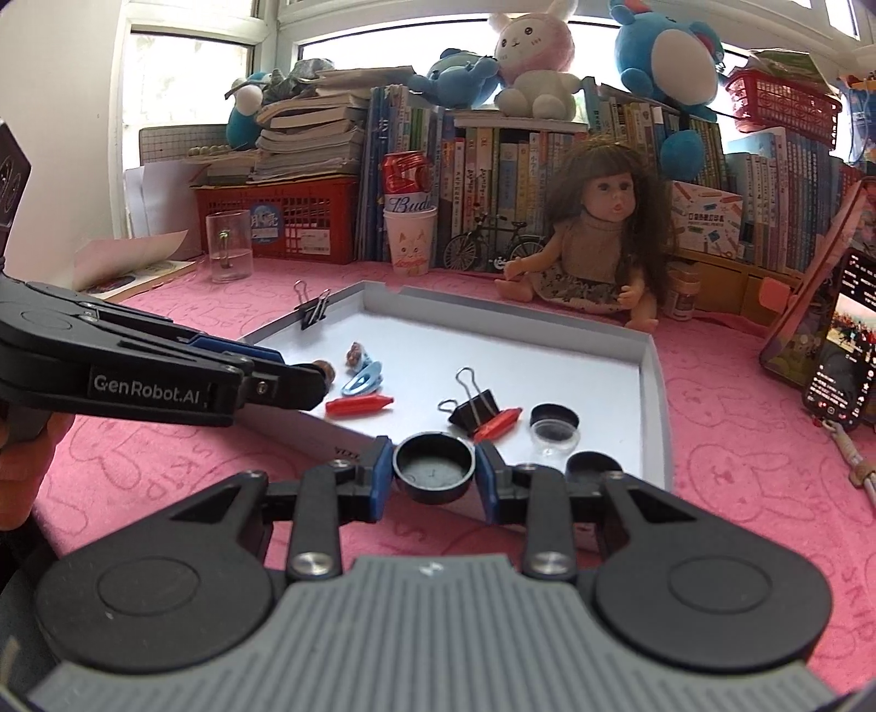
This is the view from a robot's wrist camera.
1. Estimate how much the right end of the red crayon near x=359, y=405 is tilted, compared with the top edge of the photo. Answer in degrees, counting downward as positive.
-8
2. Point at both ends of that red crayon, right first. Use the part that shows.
x=394, y=400 and x=325, y=409
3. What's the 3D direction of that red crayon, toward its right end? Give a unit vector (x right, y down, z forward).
(0.95, -0.13, 0.27)
